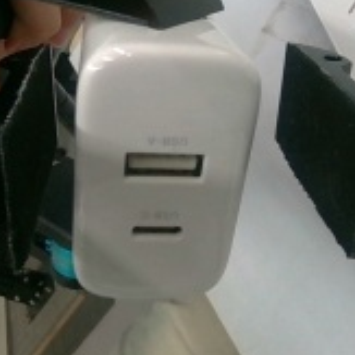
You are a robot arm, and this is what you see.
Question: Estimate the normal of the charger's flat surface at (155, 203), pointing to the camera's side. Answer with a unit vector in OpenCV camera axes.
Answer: (0.05, 0.53, -0.85)

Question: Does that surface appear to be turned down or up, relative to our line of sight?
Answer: down

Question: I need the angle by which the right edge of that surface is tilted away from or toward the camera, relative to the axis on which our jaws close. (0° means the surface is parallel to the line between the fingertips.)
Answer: toward the camera by 2 deg

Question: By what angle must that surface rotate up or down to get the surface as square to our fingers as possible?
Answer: turn it up by 6 deg

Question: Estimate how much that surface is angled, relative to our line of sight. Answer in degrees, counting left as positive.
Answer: -1

